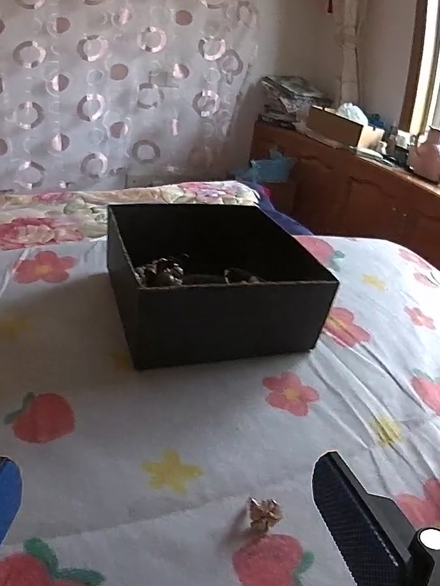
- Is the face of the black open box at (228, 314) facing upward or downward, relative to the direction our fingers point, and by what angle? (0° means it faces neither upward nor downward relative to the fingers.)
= 27 degrees down
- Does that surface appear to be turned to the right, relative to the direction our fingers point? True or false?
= true
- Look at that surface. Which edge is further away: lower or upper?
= lower
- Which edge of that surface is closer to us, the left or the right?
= left
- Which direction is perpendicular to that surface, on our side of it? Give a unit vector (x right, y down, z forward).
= x=0.34, y=0.55, z=-0.76
